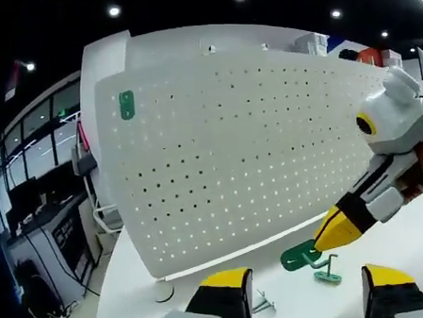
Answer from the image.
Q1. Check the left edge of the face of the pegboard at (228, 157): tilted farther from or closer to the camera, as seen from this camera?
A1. closer

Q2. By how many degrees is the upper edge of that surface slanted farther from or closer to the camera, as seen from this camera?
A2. closer by 7 deg

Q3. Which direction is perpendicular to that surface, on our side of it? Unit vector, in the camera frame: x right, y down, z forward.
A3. (0.16, 0.12, -0.98)

